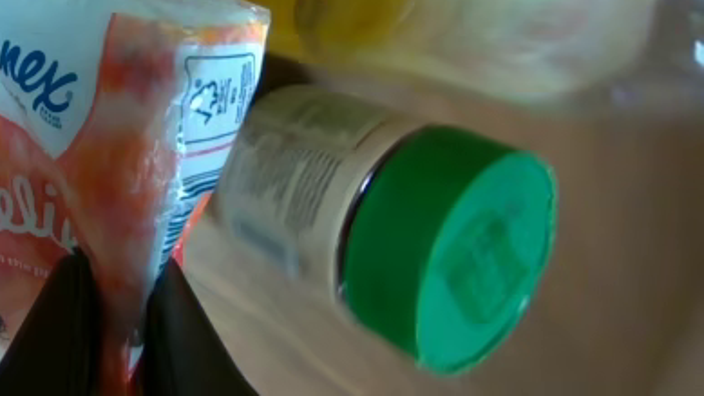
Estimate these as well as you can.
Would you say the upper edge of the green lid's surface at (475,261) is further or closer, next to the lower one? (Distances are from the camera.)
Closer.
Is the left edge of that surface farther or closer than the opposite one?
Closer.
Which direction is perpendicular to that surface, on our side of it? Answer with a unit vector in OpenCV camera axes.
(0.74, 0.34, -0.57)
